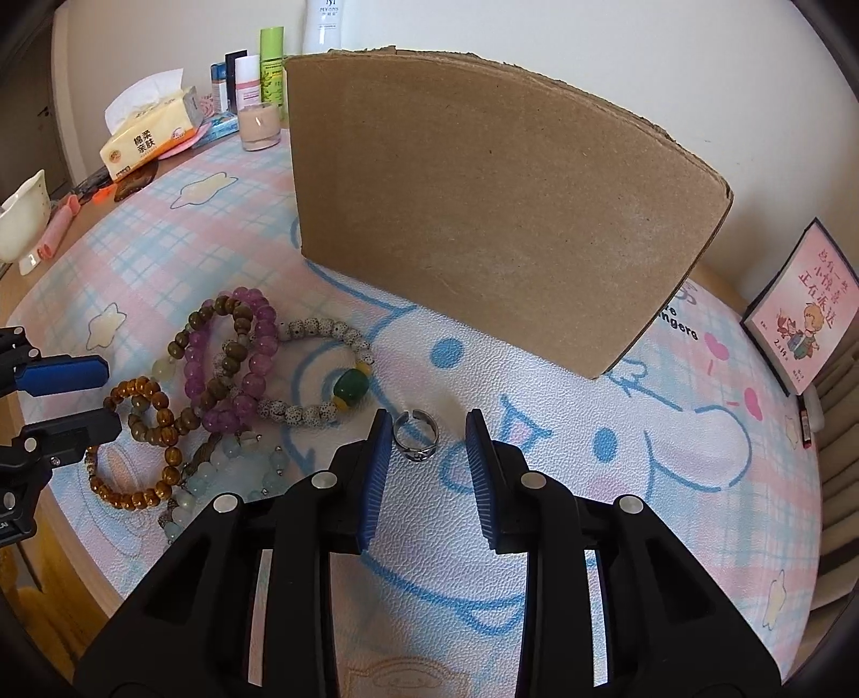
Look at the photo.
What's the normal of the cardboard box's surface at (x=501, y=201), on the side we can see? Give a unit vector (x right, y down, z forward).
(-0.41, 0.72, -0.56)

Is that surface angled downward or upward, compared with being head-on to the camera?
Downward.

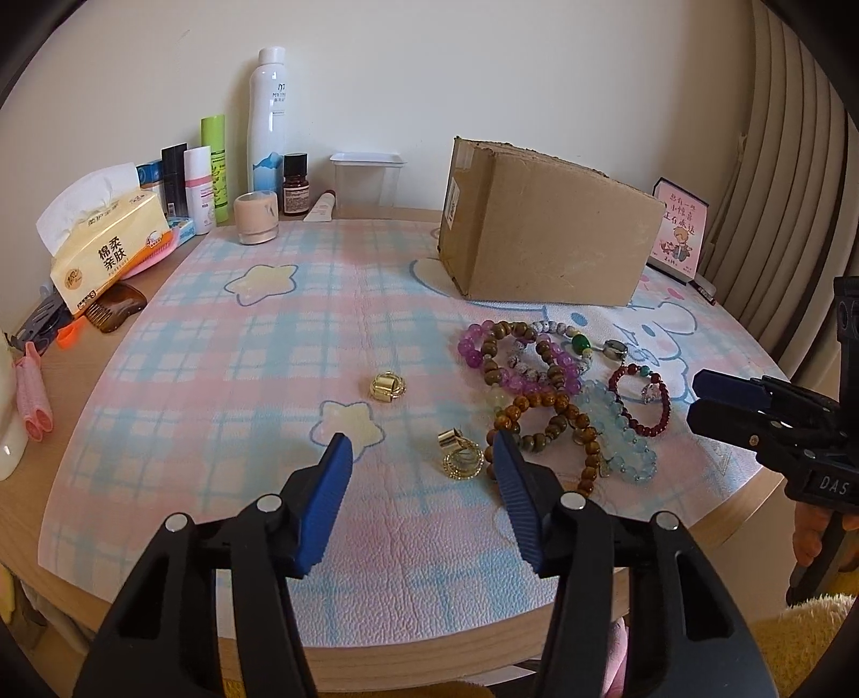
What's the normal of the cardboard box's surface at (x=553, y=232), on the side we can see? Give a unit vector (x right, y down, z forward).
(0.19, 0.65, -0.73)

